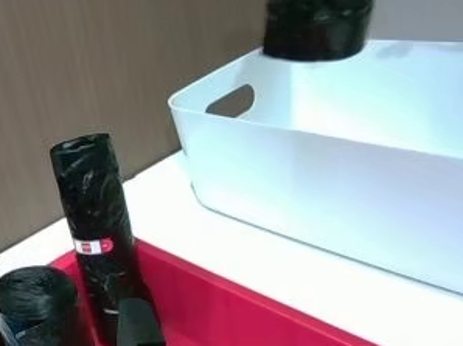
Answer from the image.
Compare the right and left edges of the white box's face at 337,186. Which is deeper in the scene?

Left

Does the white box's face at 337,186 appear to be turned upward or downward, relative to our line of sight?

Down

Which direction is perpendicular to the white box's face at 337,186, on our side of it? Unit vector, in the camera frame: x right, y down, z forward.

[-0.62, 0.51, -0.59]

